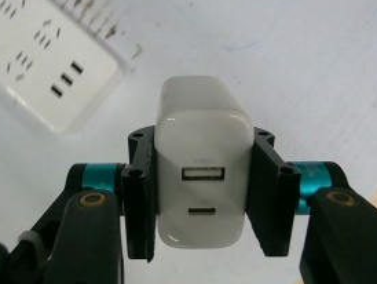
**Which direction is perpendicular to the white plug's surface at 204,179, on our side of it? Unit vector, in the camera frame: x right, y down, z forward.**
[0.07, 0.30, -0.95]

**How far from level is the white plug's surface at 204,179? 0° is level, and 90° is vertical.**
17°

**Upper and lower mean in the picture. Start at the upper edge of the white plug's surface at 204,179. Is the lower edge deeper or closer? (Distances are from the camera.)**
Deeper

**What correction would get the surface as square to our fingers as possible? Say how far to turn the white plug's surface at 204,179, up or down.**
Turn it up by 1°

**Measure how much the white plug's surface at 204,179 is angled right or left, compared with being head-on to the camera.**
Right by 7°

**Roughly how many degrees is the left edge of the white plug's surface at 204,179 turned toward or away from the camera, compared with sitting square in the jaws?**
0°

